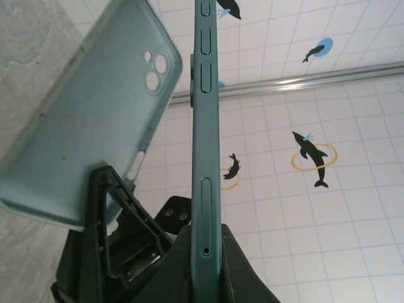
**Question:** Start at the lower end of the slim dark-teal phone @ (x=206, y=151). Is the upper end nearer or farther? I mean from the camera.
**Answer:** Farther

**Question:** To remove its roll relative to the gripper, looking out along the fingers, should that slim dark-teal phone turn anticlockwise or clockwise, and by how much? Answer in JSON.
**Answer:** {"turn": "none", "degrees": 0}

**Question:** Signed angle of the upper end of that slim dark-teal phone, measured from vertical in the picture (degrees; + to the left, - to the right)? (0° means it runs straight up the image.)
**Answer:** 0

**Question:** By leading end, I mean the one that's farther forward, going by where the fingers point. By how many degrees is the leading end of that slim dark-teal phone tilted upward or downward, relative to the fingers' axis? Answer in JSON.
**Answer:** {"direction": "up", "degrees": 46}

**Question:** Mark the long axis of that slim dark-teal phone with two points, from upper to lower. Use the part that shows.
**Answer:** (x=204, y=0) and (x=207, y=302)

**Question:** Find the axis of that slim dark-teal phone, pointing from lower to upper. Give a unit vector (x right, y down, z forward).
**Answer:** (0.00, -0.96, 0.29)

